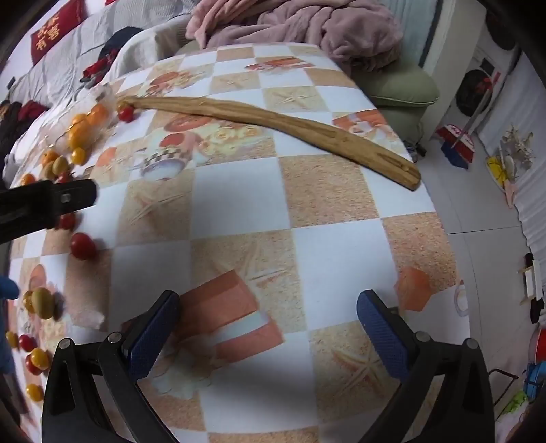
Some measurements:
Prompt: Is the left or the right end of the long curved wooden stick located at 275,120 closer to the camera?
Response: The right end.

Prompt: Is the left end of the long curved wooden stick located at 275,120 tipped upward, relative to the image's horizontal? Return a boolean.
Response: True

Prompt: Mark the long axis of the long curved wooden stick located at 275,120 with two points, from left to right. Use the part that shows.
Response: 119,102 and 420,180

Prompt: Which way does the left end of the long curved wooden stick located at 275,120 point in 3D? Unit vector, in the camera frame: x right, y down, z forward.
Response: x=-0.90, y=-0.39, z=0.20

